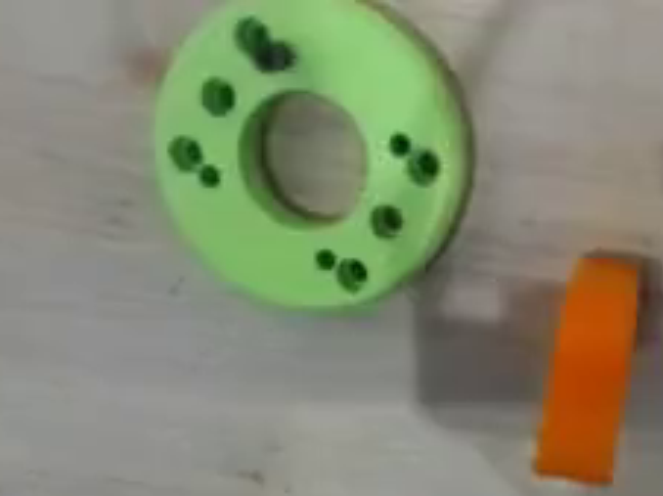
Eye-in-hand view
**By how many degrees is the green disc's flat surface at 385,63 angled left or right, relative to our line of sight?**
Left by 12 deg

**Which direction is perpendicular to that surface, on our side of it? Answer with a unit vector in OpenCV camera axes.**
x=-0.26, y=0.15, z=-0.95

